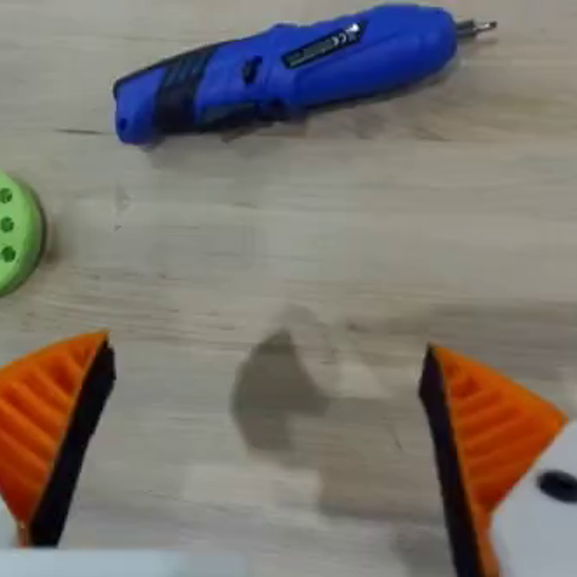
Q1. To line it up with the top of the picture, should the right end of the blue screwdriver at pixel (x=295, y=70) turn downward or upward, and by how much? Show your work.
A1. Ends: right (x=496, y=25); left (x=111, y=111)
Result: turn it downward by 13 degrees

